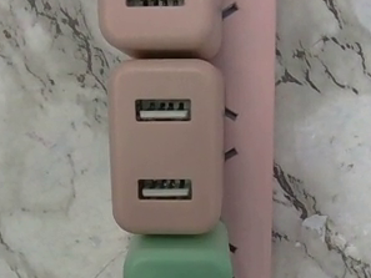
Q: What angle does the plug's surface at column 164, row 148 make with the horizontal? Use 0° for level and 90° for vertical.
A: 1°
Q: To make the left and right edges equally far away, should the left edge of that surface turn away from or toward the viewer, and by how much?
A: turn it 7° toward the viewer
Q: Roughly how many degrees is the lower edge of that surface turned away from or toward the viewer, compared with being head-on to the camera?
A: 5° away
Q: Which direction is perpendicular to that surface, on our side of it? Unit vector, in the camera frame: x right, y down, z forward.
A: [-0.08, 0.07, -0.99]
